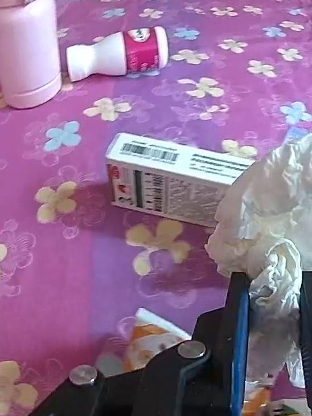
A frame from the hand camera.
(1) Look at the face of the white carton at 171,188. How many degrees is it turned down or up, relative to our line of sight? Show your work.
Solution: Normal (right, down, forward): [-0.28, 0.76, -0.59]
Result: Down by 48°.
